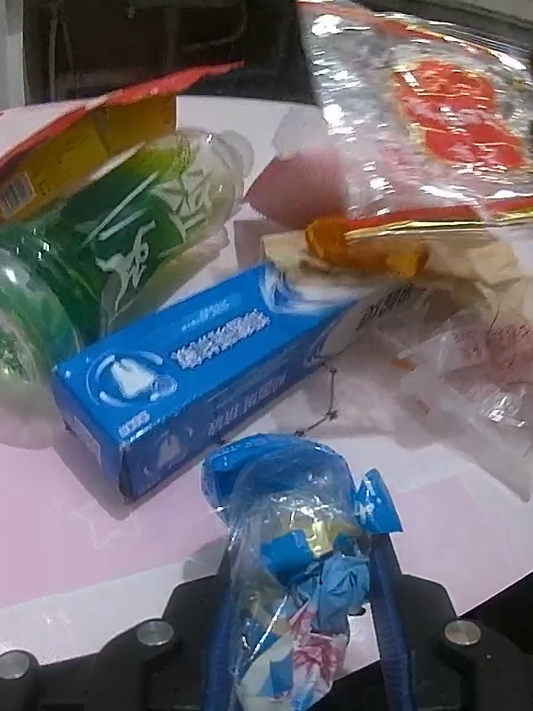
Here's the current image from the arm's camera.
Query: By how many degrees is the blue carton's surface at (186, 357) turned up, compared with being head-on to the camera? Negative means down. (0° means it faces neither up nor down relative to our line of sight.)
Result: 45
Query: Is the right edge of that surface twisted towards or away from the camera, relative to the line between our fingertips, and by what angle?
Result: 12° away
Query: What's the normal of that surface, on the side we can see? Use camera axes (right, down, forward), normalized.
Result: (0.15, -0.71, -0.69)
